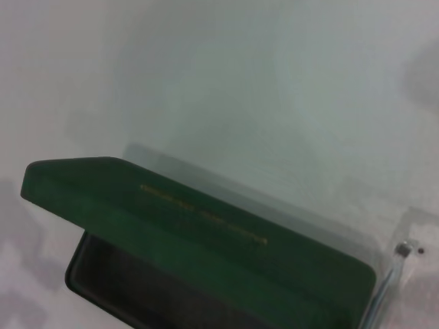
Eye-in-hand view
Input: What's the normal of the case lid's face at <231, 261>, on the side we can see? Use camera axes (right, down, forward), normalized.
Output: [0.28, -0.93, -0.25]
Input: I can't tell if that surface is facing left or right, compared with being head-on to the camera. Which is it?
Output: Right.
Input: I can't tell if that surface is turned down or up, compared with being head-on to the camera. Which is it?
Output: Up.
